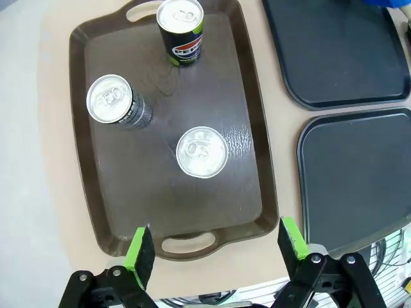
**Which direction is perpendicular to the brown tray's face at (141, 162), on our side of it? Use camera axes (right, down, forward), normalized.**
x=0.04, y=0.05, z=-1.00

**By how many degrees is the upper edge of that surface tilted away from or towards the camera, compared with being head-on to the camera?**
5 deg towards.

